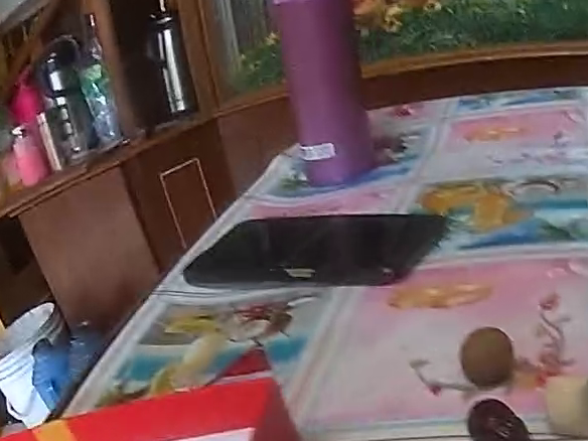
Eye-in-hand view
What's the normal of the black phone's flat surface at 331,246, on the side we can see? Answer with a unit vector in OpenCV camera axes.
[-0.26, -0.89, -0.37]

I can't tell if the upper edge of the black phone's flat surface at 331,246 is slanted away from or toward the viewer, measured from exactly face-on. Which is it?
away

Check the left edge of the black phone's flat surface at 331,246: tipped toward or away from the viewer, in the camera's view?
away

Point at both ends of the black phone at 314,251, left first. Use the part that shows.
183,262 and 446,249

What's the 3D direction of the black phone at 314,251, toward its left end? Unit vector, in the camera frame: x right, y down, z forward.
[-0.84, 0.03, 0.54]

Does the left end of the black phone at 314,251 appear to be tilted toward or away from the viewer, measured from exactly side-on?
away

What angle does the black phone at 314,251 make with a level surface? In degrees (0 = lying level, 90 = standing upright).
3°

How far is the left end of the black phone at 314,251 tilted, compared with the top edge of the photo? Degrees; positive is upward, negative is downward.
-3

